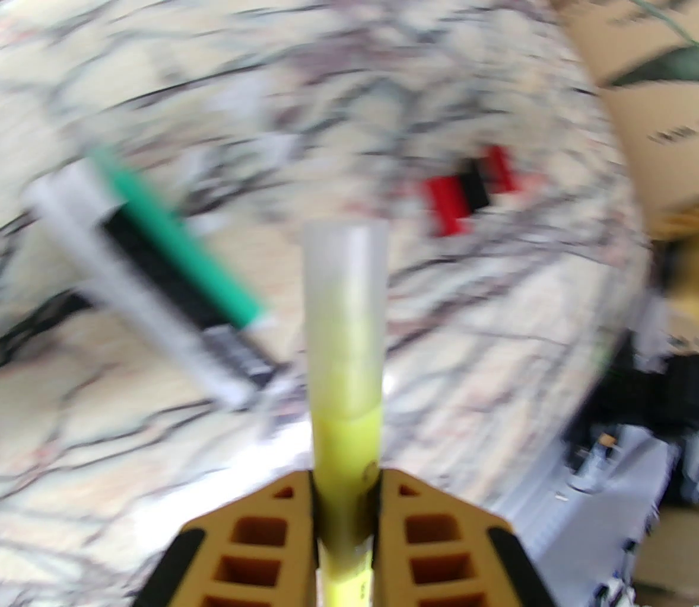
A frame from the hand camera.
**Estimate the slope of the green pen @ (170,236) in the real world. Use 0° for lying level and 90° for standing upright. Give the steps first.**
Ends: upper (92,146); lower (257,324)
Axis, lower to upper (right, down, forward): [-0.65, -0.69, -0.32]
Up: [0.49, -0.04, -0.87]
Result: 1°.

